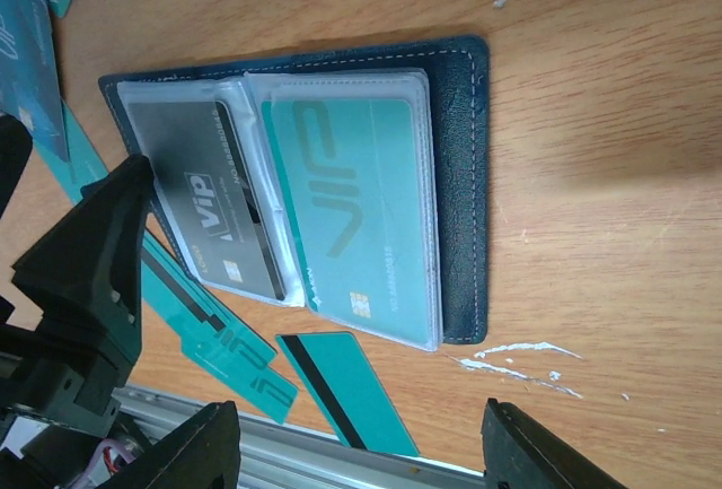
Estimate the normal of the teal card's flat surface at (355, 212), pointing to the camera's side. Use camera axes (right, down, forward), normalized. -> x=-0.51, y=0.48, z=-0.71
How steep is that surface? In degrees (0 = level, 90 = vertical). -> 4 degrees.
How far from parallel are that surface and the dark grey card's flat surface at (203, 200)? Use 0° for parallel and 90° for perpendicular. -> 3 degrees.
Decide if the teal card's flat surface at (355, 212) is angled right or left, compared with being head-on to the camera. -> Left.
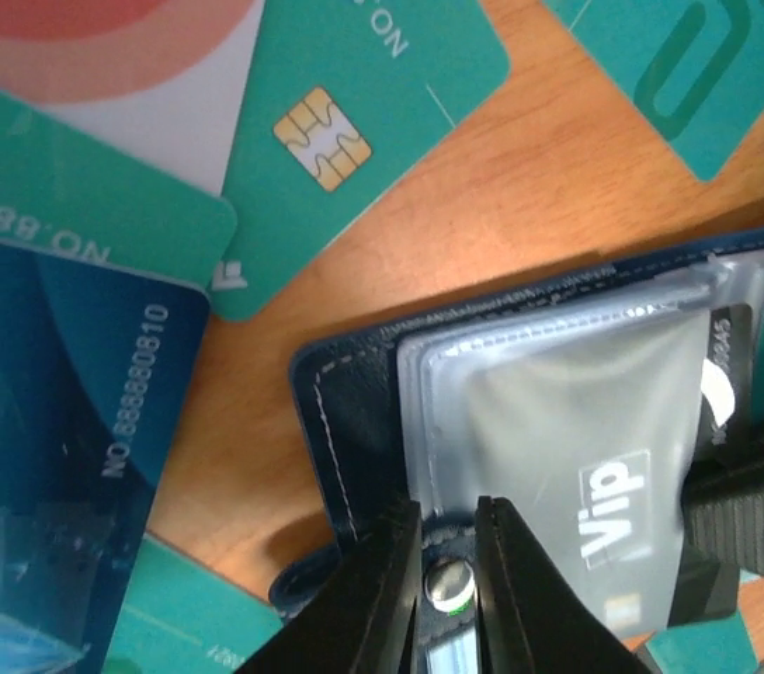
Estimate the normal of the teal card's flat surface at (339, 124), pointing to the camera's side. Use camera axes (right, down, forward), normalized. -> x=0.31, y=0.44, z=-0.84
